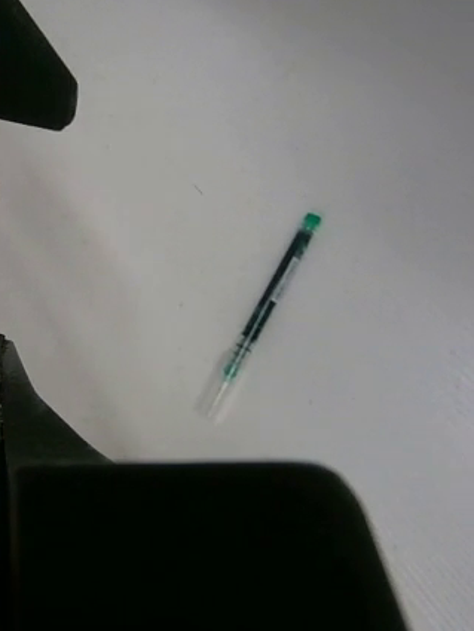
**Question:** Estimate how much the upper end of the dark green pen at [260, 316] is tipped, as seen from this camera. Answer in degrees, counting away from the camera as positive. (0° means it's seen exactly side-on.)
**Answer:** 3

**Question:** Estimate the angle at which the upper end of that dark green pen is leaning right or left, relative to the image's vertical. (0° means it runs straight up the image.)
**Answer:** Right by 29 deg

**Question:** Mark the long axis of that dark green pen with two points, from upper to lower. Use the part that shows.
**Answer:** [316, 214] and [206, 413]

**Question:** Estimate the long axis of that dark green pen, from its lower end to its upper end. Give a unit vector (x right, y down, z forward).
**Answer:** x=0.46, y=-0.89, z=0.04

